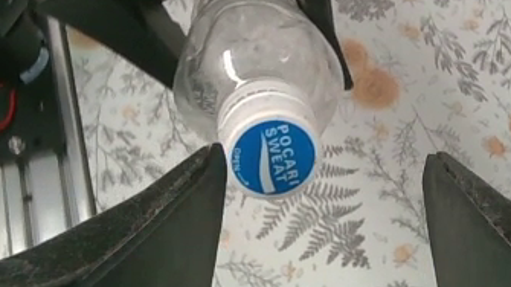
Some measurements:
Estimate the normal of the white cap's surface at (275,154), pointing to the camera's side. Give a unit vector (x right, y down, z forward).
x=0.10, y=0.40, z=-0.91

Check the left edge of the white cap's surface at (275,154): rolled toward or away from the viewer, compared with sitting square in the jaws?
toward

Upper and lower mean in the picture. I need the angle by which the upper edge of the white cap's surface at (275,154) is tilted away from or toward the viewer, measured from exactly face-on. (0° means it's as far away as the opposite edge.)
toward by 25°

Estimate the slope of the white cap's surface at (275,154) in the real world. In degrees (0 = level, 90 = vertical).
51°

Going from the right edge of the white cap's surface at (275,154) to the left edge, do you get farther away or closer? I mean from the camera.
closer

